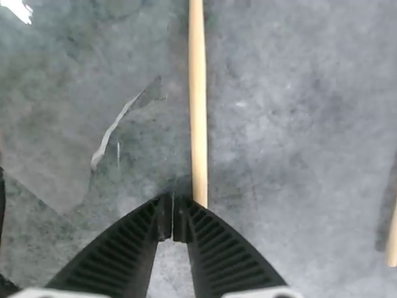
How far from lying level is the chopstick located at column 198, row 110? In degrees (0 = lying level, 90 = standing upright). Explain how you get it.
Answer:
Ends: lower column 201, row 208; upper column 195, row 0
Axis, upper to lower (right, down, forward): [0.03, 0.92, 0.38]
Up: [0.01, 0.39, -0.92]
Result: 1 degree
